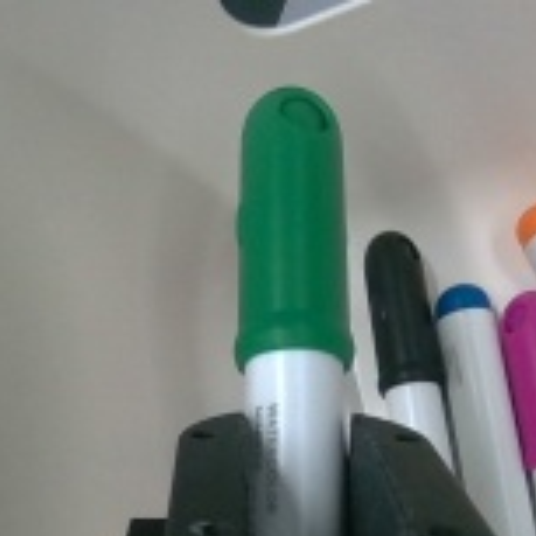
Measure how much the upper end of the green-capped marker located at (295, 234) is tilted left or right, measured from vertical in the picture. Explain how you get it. Ends: upper (294, 88); lower (296, 369)
Result: 0 deg
